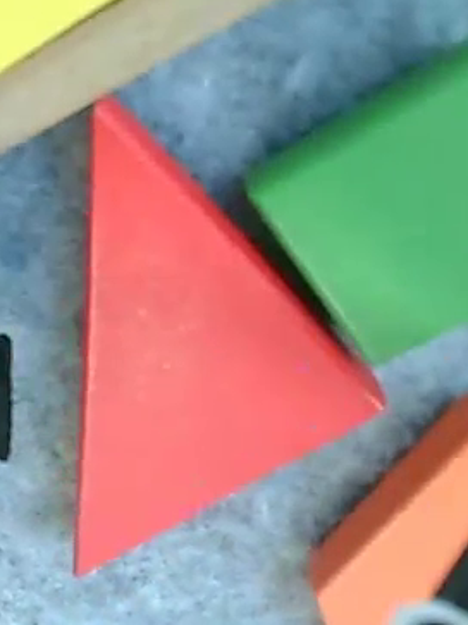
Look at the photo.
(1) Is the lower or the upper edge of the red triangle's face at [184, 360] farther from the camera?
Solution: the lower edge
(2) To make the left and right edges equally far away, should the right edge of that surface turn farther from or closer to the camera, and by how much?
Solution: turn it closer to the camera by 4°
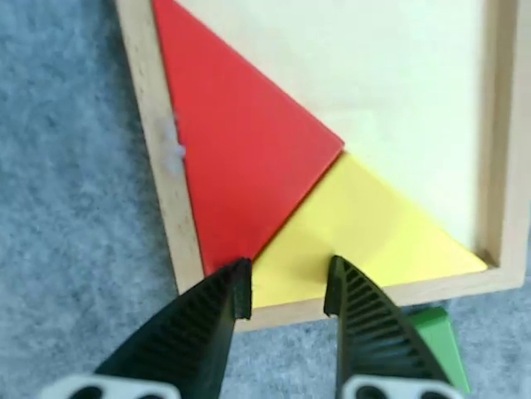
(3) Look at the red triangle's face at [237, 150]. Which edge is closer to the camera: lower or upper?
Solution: the upper edge
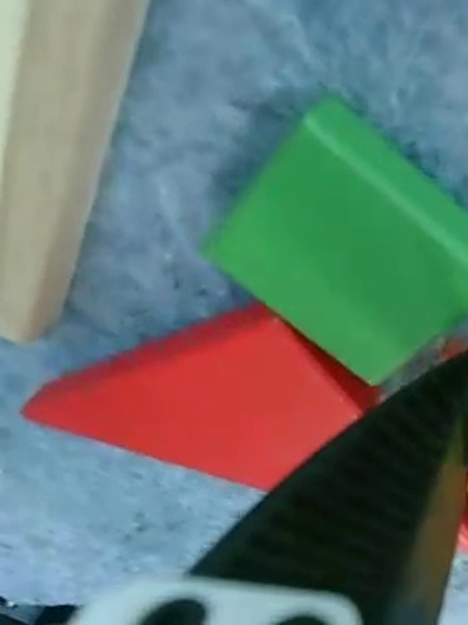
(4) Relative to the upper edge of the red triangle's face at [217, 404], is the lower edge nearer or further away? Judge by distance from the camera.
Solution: further away
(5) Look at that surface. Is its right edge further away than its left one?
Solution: no
